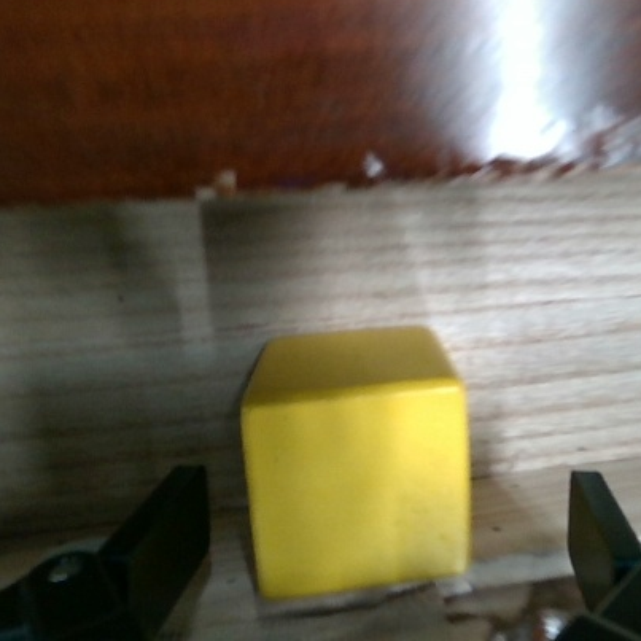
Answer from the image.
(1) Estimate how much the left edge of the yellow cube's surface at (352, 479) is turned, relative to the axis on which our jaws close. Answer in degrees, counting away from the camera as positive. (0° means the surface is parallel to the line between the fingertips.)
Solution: -8
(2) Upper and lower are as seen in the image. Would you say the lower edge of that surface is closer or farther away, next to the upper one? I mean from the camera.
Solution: farther away
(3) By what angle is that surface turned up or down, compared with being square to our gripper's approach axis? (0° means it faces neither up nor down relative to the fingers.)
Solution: down by 1 deg
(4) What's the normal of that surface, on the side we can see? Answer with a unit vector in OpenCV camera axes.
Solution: [-0.02, 0.23, -0.97]
